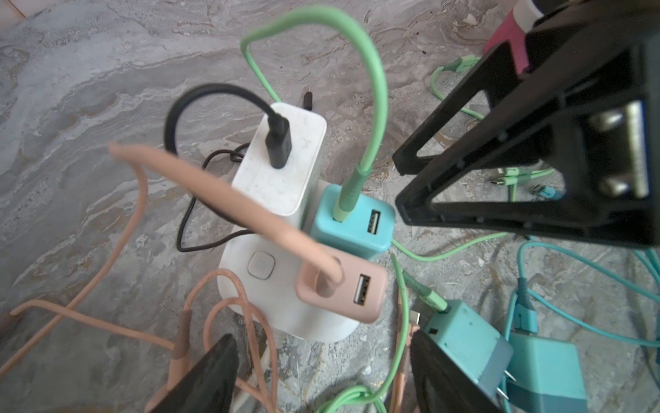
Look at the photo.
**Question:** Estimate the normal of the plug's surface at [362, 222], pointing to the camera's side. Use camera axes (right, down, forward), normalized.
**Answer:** [0.17, -0.33, -0.93]

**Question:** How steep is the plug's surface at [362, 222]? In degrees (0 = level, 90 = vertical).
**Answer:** 0°.

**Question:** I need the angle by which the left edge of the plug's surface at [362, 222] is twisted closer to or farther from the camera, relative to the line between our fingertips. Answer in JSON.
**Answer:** {"direction": "closer", "degrees": 8}

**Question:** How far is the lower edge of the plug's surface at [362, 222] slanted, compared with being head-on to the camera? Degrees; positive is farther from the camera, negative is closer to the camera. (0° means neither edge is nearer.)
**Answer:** -16

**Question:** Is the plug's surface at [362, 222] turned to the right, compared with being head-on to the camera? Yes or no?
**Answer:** Yes.

